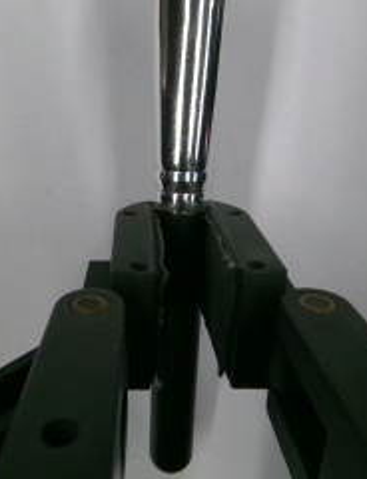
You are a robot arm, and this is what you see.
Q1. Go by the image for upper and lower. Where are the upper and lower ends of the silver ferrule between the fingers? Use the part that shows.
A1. (192, 0) and (181, 212)

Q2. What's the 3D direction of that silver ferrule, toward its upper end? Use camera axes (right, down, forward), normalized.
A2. (0.05, -0.90, -0.42)

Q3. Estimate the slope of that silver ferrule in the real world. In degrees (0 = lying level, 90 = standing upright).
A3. 21 degrees

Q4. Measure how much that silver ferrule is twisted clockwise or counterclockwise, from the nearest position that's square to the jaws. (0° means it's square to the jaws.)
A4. CW by 1 degree

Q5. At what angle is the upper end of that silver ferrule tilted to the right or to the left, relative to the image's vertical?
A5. right by 3 degrees

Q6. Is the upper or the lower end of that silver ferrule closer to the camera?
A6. upper

